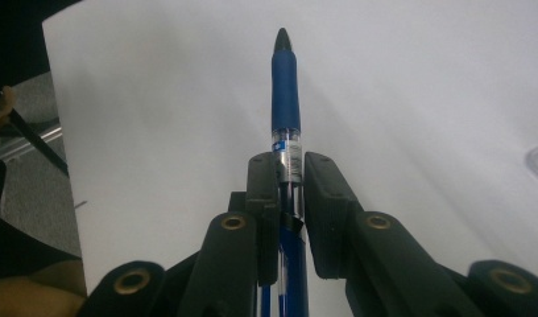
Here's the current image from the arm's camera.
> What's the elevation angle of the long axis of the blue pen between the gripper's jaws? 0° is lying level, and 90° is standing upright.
8 deg
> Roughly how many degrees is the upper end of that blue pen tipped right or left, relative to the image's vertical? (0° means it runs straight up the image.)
3 deg left
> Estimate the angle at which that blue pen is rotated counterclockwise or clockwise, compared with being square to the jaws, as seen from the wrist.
1 deg counterclockwise
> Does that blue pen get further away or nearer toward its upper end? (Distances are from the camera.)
further away
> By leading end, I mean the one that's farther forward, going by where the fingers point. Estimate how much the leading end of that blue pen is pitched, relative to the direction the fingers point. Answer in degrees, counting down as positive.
-56
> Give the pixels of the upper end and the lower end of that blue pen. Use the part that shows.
(281, 28) and (295, 316)
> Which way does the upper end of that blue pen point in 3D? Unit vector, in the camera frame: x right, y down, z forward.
(-0.03, -0.96, 0.28)
